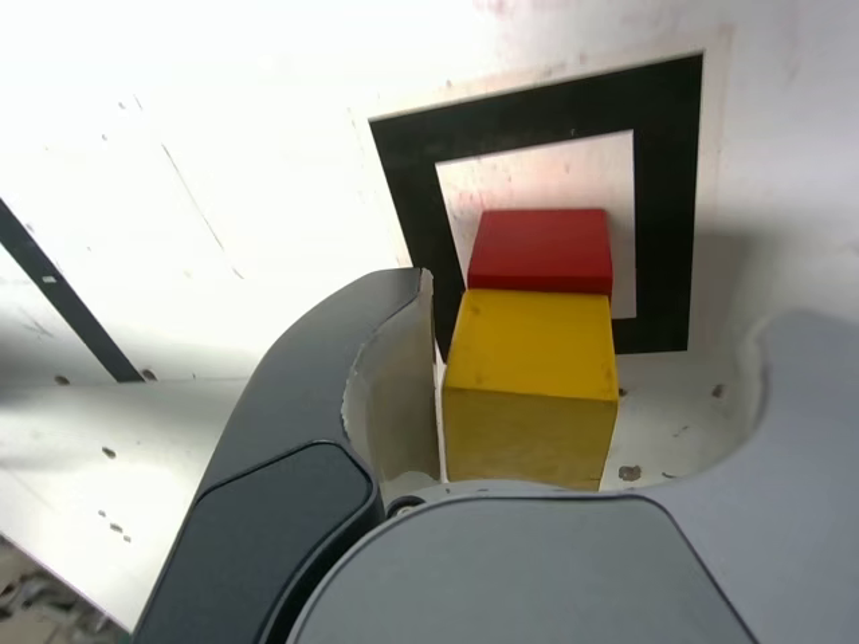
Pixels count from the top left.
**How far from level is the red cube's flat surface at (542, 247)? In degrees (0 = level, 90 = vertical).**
88°.

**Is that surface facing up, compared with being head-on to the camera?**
Yes.

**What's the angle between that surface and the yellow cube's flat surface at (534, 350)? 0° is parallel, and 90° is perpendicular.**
2°.

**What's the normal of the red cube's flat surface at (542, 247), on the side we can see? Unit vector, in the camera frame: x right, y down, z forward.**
[-0.12, -0.76, -0.63]

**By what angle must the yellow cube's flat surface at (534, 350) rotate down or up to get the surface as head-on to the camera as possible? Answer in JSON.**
{"turn": "down", "degrees": 45}

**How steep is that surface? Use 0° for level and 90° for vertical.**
87°.

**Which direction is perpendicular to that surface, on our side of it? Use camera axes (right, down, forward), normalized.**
[-0.10, -0.75, -0.66]

